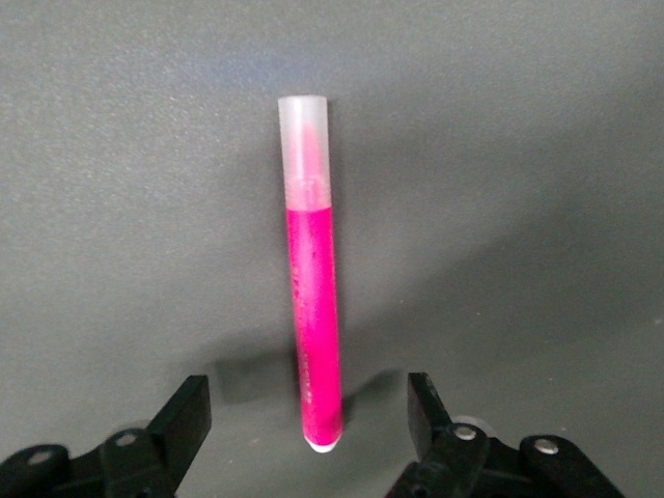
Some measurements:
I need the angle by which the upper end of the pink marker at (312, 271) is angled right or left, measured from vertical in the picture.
Left by 4°

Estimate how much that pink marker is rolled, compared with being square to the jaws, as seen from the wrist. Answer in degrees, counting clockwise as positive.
-2

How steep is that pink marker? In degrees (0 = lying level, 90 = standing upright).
3°

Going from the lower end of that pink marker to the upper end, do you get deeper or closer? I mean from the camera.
Closer

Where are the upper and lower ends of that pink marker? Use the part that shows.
(301, 96) and (324, 452)

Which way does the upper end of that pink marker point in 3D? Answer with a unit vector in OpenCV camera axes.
(-0.05, -0.97, -0.22)

